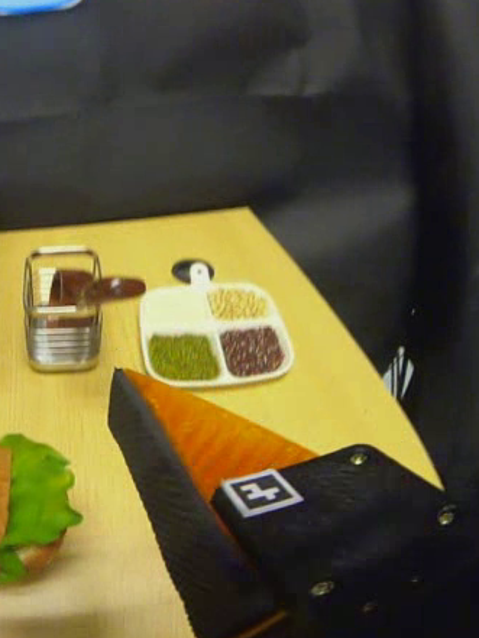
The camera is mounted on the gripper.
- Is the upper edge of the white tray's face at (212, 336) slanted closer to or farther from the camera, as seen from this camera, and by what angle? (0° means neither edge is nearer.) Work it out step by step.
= Normal (right, down, forward): [0.17, -0.66, -0.73]
Result: 39 degrees farther.
